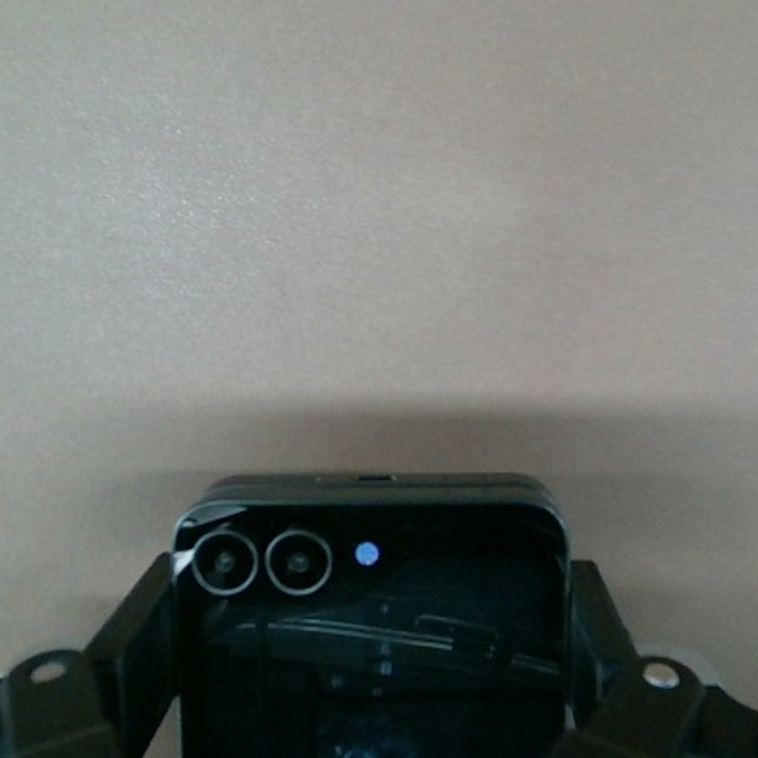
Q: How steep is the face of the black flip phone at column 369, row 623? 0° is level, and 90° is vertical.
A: 6°
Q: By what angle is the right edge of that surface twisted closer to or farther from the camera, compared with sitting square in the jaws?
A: 1° farther
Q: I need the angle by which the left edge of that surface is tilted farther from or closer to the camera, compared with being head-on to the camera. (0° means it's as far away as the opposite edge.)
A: 3° farther
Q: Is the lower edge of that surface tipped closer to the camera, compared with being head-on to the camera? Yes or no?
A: no
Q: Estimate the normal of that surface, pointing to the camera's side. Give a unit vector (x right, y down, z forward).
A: [-0.04, 0.16, -0.99]
